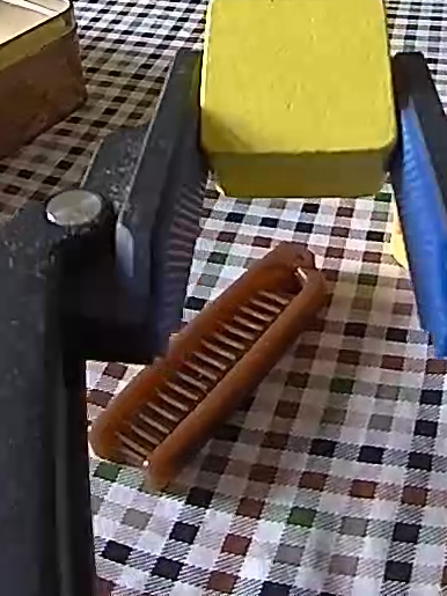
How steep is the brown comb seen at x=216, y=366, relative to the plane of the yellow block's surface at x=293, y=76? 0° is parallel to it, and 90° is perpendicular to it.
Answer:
33°.
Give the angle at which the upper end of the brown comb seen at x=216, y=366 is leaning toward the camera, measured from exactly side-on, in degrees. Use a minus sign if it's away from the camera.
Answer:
-29
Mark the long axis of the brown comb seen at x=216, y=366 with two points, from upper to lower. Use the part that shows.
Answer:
x=315, y=254 and x=112, y=470
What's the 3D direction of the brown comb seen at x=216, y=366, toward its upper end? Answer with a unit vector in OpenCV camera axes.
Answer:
x=0.57, y=-0.63, z=0.53
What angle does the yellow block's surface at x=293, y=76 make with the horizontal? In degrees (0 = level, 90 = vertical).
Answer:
38°.
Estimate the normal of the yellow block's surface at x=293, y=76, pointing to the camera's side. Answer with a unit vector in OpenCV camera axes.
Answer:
x=-0.11, y=-0.06, z=-0.99
